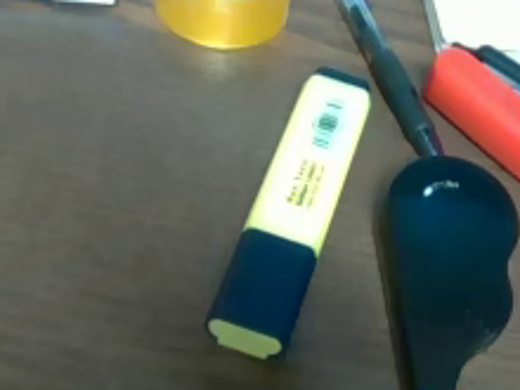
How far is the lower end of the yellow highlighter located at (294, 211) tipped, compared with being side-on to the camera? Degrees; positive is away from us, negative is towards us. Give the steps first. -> Ends: lower (242, 352); upper (344, 73)
Axis, upper to lower (right, down, forward): (-0.31, 0.75, -0.59)
Result: -38
